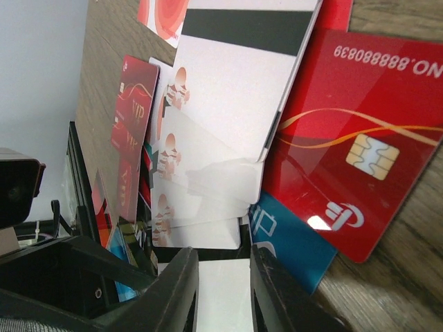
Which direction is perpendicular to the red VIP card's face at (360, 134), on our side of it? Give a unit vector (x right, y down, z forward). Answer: (-0.80, 0.00, -0.60)
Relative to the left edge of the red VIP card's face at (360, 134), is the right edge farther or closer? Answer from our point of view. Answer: closer
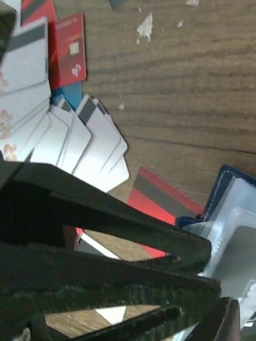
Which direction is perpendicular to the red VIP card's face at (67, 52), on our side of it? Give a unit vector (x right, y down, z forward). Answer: (-0.75, -0.03, -0.66)
